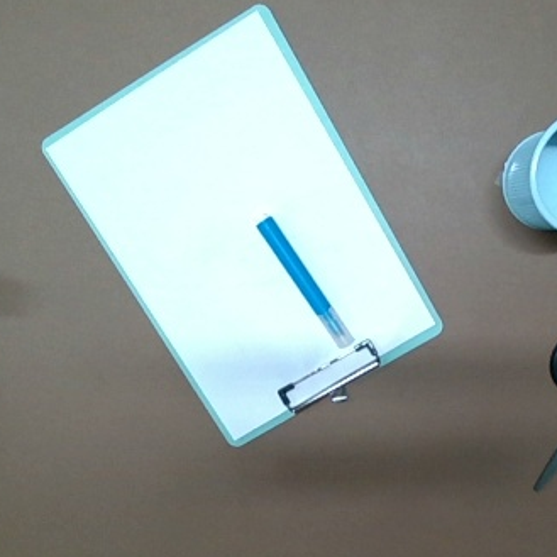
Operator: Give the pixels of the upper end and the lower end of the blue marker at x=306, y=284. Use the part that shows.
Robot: x=262, y=220 and x=348, y=346
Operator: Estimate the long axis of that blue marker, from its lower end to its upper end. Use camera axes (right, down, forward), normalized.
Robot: x=-0.57, y=-0.82, z=-0.10
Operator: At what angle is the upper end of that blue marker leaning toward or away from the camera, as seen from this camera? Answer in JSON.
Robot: {"direction": "toward", "degrees": 8}
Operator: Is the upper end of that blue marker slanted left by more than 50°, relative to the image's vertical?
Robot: No.
